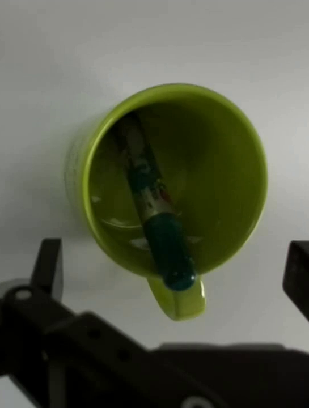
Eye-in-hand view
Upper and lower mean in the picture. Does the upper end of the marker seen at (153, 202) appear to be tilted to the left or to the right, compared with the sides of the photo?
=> Left
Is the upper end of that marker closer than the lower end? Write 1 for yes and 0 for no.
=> 0
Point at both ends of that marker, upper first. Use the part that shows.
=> (123, 115) and (183, 290)
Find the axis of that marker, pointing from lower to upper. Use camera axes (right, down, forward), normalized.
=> x=-0.26, y=-0.76, z=0.60
